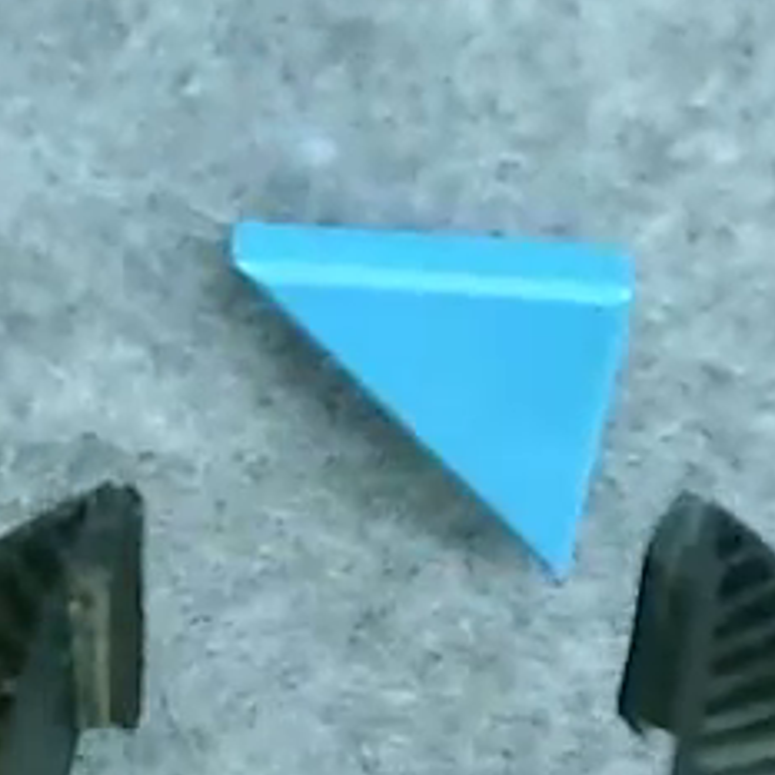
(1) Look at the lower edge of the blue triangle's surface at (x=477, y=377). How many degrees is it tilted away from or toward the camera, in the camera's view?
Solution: 28 degrees away
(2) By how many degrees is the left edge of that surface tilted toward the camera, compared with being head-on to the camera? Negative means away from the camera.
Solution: 5
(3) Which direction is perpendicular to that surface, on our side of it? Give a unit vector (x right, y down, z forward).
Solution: [0.03, 0.48, -0.88]
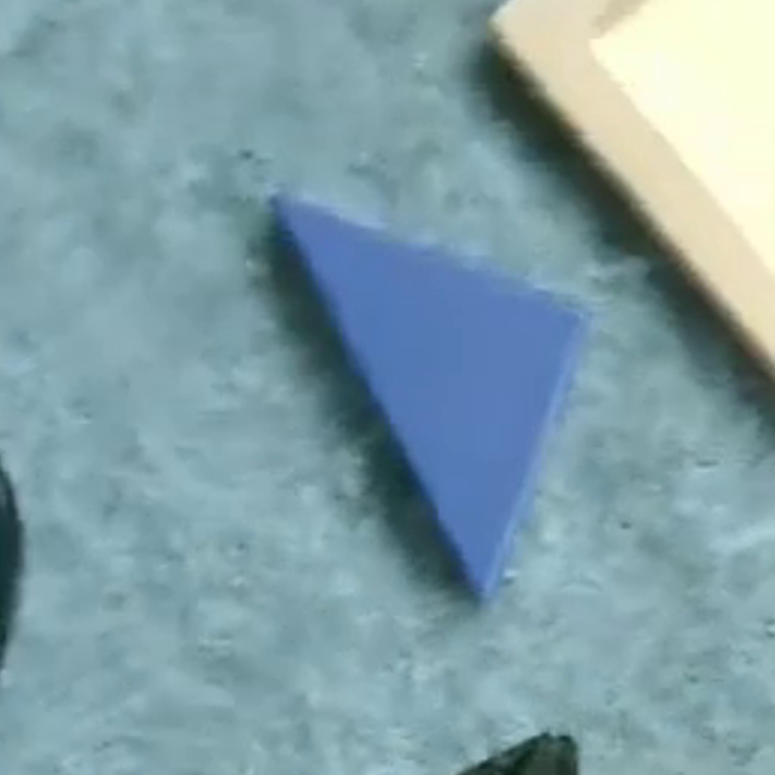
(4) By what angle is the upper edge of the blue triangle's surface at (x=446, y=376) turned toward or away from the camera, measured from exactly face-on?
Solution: 5 degrees away
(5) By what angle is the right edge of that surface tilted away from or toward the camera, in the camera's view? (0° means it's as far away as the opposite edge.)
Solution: 3 degrees toward
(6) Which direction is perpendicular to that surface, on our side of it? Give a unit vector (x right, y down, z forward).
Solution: [-0.09, -0.09, -0.99]
